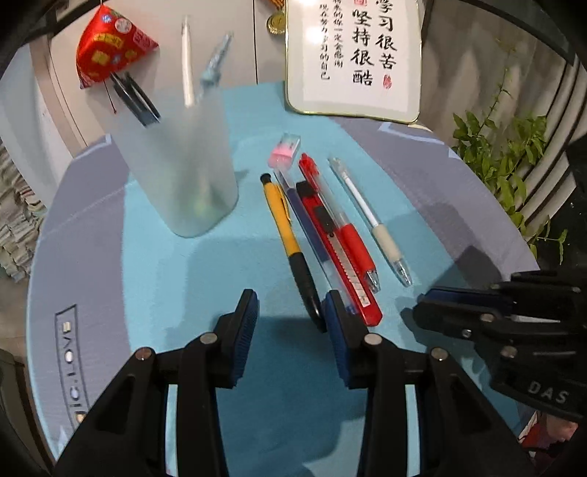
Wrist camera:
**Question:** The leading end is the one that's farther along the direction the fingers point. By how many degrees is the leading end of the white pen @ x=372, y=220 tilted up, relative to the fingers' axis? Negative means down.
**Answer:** 43

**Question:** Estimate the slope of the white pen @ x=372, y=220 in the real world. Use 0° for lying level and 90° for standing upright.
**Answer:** 1 degree

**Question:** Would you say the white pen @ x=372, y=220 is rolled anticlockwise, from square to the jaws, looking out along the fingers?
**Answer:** yes

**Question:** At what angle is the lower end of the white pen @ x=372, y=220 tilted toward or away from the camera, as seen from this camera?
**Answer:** 29 degrees toward the camera

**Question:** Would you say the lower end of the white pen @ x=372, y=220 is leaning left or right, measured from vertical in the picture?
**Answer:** right

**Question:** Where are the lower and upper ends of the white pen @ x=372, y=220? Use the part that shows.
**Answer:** x=409, y=285 and x=330, y=157

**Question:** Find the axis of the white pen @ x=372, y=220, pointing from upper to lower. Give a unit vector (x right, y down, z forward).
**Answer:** [0.31, 0.80, -0.51]

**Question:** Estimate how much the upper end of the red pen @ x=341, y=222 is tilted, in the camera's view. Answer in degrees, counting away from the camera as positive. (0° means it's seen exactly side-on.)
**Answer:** 35

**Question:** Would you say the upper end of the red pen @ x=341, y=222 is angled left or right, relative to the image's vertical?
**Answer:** left

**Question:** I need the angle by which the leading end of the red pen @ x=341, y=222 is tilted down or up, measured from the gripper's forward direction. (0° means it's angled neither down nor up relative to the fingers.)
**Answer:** 41 degrees up

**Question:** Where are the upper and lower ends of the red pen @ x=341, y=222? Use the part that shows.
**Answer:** x=300, y=155 and x=379, y=290

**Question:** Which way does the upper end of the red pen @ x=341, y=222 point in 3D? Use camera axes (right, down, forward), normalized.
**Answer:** [-0.33, -0.78, 0.53]

